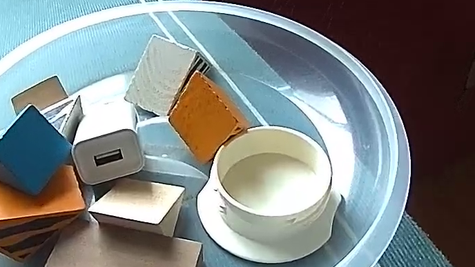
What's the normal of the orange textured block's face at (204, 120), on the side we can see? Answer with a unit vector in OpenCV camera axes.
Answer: (-0.66, 0.39, -0.64)
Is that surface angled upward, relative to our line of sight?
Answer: no
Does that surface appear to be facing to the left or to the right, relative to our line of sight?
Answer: to the left
